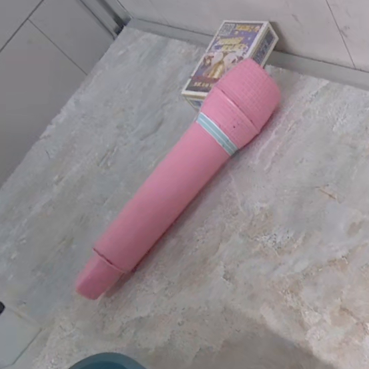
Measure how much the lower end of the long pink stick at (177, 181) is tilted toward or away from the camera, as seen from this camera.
6° away
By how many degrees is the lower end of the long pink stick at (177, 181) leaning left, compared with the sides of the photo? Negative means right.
40
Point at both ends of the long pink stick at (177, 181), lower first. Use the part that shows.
(83, 295) and (267, 72)
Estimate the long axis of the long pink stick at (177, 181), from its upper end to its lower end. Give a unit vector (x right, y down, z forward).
[-0.64, 0.76, 0.09]
